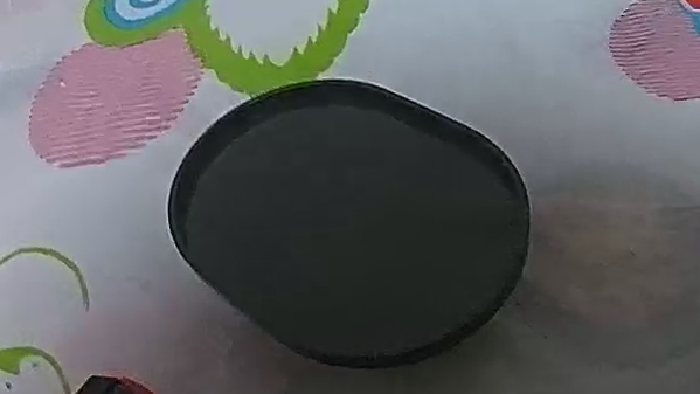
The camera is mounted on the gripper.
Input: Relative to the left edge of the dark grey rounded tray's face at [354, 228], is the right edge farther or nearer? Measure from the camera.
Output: Nearer.
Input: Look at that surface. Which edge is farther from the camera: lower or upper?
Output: Upper.
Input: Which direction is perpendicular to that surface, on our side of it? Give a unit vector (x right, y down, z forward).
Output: x=-0.27, y=-0.54, z=-0.79
